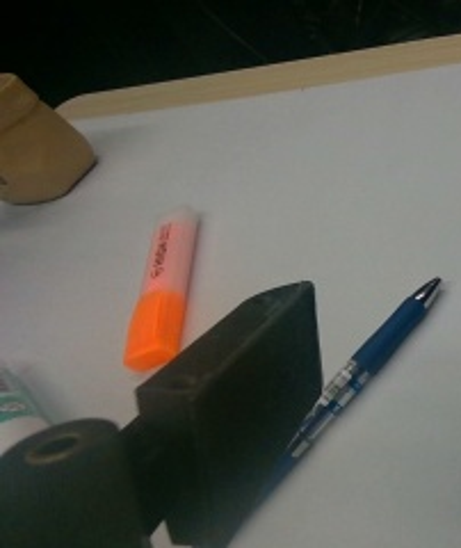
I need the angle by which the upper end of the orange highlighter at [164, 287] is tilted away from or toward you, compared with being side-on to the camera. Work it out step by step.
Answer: Ends: upper [179, 206]; lower [149, 371]
Axis, lower to upper (right, down, forward): x=0.04, y=-0.71, z=0.70
Result: 44 degrees away.
